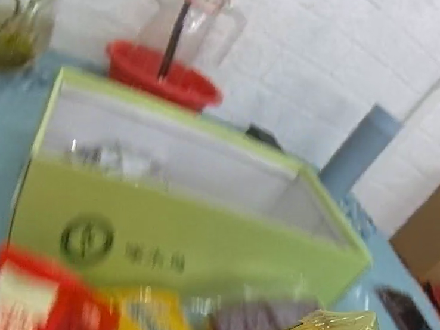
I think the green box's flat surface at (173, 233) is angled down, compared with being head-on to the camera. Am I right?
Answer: Yes.
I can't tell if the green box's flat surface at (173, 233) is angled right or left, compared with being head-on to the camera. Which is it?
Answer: Right.
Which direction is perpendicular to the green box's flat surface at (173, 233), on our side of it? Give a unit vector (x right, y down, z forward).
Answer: x=0.22, y=0.49, z=-0.84
